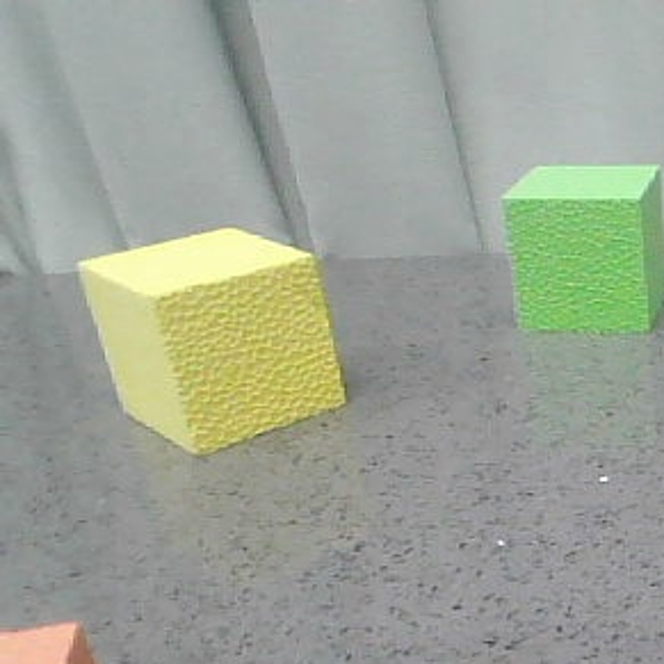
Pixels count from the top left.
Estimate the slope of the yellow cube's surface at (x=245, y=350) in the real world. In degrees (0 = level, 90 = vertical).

90°

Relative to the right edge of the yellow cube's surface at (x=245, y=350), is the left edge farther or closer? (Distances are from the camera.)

closer

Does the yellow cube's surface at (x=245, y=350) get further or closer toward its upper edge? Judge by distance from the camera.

closer

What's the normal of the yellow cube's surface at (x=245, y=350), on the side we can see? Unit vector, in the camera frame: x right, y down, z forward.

x=0.49, y=0.20, z=-0.85

